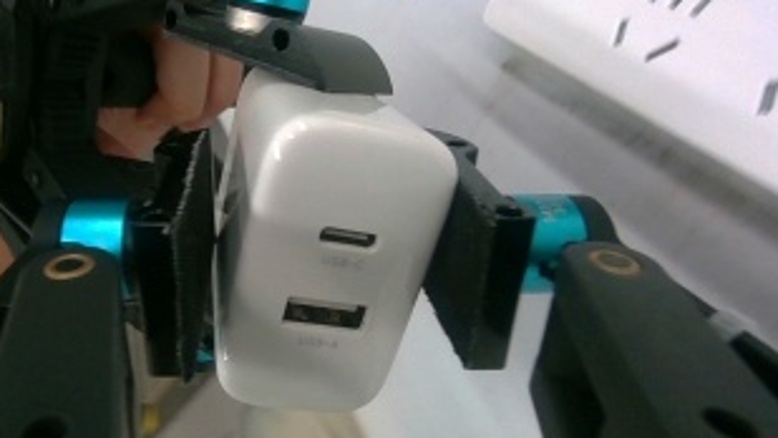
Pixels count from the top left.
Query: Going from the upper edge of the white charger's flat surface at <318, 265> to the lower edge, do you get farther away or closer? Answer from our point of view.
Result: Farther away.
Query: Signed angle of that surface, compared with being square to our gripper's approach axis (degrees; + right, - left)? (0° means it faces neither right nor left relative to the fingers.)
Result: -3
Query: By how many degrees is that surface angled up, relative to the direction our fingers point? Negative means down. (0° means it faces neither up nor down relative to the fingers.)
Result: -5
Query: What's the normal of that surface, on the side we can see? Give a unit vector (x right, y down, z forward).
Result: x=0.15, y=0.41, z=-0.90
